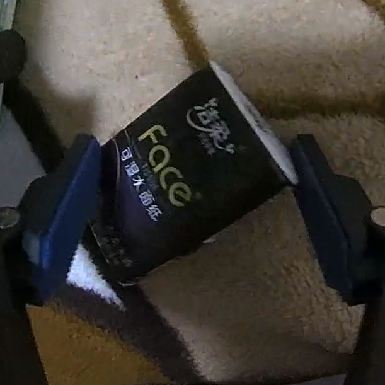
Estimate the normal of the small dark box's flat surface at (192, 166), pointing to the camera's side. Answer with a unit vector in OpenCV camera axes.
(-0.39, 0.08, -0.92)
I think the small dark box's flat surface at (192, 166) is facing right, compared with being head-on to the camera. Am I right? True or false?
False.
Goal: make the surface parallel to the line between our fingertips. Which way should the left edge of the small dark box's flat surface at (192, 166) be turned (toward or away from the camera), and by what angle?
Turn it toward the camera by 23°.
